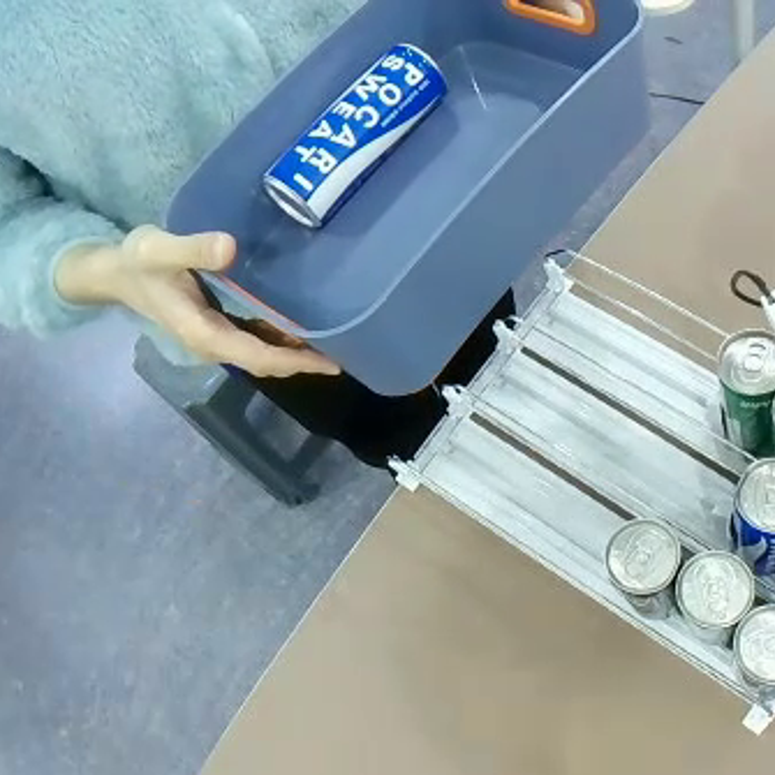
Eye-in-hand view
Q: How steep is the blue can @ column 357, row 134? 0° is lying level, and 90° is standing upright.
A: 1°
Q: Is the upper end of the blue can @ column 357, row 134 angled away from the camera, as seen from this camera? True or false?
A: true
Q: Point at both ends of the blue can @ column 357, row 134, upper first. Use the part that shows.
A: column 433, row 60 and column 284, row 211
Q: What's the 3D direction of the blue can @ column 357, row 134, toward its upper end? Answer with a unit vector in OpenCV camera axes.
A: x=0.62, y=-0.77, z=0.12
